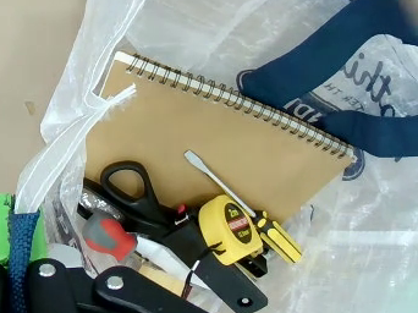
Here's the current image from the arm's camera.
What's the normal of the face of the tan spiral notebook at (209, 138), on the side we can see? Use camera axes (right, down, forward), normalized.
x=0.05, y=0.61, z=-0.79
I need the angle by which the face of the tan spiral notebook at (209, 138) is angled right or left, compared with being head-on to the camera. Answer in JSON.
{"direction": "right", "degrees": 4}
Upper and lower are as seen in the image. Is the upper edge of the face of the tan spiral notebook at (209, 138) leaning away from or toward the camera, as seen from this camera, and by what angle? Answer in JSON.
{"direction": "toward", "degrees": 35}
